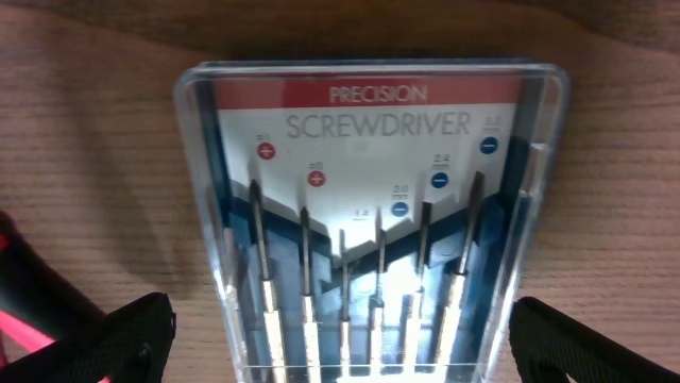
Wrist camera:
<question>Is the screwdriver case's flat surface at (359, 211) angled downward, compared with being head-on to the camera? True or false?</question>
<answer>True</answer>
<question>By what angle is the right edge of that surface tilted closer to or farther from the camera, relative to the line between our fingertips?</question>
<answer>0°</answer>
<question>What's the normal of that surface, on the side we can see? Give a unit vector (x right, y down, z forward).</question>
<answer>(-0.01, 0.39, -0.92)</answer>
